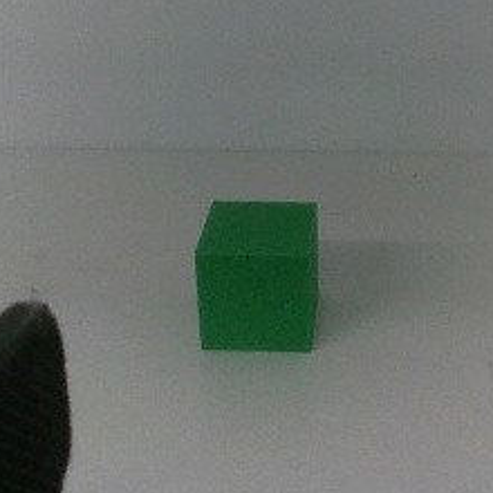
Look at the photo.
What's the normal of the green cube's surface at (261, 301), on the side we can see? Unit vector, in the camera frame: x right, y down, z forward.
x=-0.11, y=0.47, z=-0.88
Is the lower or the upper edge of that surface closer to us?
upper
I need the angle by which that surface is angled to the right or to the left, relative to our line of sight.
6 degrees left
